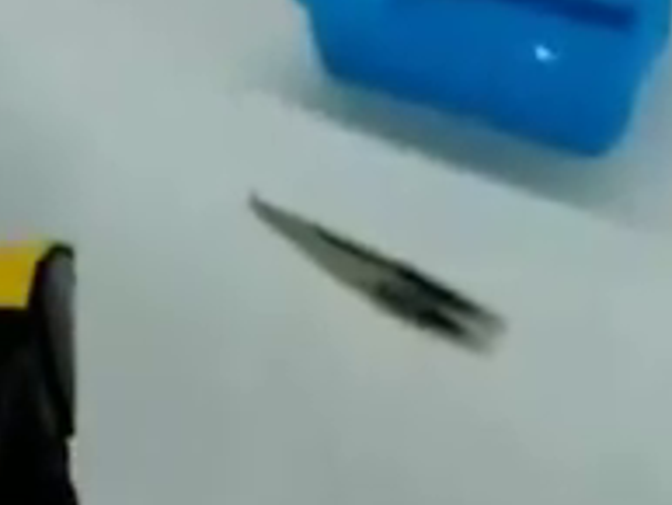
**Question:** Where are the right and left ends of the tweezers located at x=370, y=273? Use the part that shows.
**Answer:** x=498, y=338 and x=246, y=200

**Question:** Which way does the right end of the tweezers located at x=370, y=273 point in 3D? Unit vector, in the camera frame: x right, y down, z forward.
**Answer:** x=0.75, y=0.44, z=-0.49

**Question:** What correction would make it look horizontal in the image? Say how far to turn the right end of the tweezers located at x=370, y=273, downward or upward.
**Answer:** turn it 29° upward

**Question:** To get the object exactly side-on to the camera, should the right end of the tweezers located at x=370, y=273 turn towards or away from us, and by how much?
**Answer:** turn it 28° away from us

